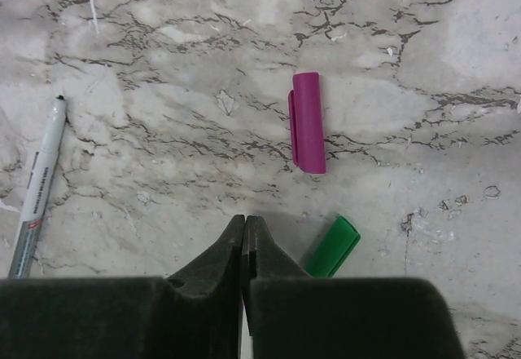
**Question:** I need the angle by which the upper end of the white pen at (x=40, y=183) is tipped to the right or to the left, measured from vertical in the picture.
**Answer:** 14° right

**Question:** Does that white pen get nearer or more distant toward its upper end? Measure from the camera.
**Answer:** nearer

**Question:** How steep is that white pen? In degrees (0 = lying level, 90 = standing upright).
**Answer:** 1°

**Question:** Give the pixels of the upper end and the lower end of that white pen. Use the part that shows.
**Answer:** (x=61, y=95) and (x=17, y=278)

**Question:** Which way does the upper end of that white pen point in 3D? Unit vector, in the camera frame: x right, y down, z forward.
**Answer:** x=0.43, y=-0.85, z=-0.31

